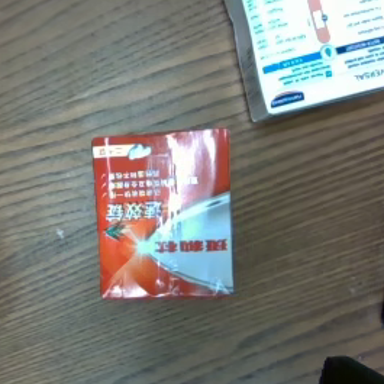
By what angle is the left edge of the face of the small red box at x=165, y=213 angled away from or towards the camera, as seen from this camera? 4° towards the camera
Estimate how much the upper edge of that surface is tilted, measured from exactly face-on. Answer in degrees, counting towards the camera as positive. 5
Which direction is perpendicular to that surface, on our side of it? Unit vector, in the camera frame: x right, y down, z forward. x=0.12, y=0.04, z=-0.99
